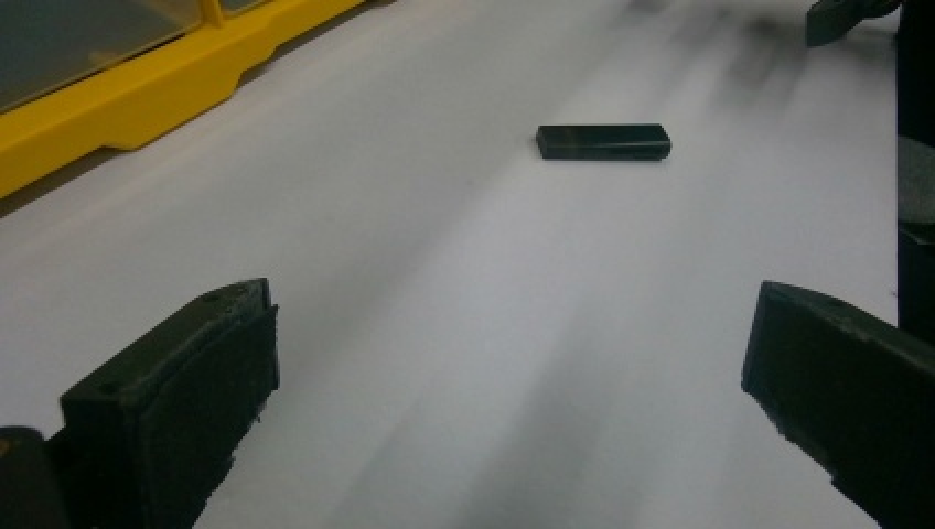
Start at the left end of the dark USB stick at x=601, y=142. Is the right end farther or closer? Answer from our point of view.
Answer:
Farther
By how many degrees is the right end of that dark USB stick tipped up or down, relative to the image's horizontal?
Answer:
0°
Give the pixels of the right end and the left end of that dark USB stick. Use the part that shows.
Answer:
x=670, y=142 and x=536, y=141
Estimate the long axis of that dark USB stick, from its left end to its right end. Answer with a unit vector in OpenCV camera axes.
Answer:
x=0.99, y=-0.03, z=0.13
